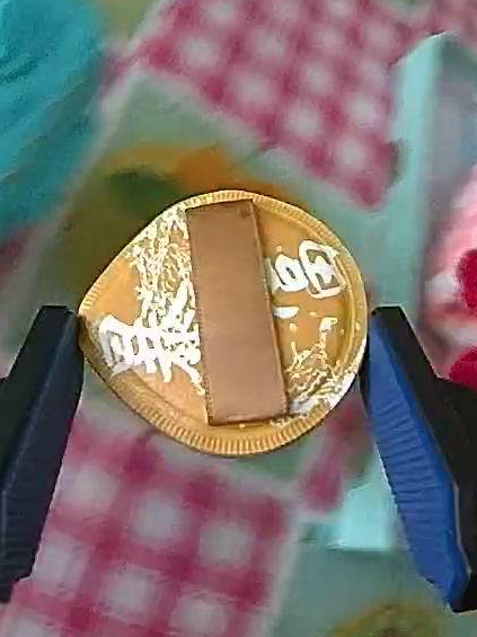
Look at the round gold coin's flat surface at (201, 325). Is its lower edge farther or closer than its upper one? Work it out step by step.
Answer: Normal (right, down, forward): [-0.08, -0.25, -0.97]
Result: closer
